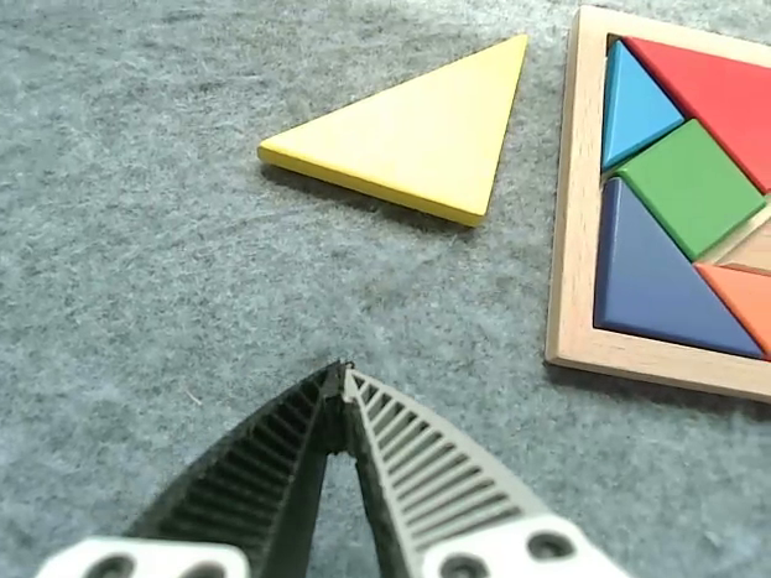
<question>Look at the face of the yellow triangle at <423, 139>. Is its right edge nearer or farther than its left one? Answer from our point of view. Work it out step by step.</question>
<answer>Normal (right, down, forward): (0.13, -0.30, -0.94)
Result: farther</answer>
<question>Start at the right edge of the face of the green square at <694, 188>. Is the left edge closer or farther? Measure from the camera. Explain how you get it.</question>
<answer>Normal (right, down, forward): (0.10, -0.30, -0.95)
Result: closer</answer>
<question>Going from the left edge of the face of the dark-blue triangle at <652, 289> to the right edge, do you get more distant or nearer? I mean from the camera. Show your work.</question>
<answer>Normal (right, down, forward): (0.12, -0.28, -0.95)
Result: more distant</answer>
